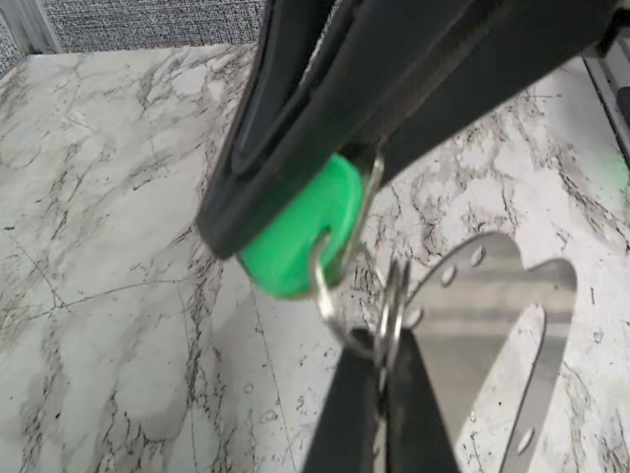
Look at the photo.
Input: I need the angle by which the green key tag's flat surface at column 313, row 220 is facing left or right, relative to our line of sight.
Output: left by 38 degrees
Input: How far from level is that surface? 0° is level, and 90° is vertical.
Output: 34 degrees
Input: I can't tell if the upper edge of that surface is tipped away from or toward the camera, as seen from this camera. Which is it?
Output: away
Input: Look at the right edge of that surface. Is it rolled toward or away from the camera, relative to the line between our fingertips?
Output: toward
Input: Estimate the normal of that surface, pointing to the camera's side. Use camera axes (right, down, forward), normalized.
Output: [-0.59, -0.26, -0.76]
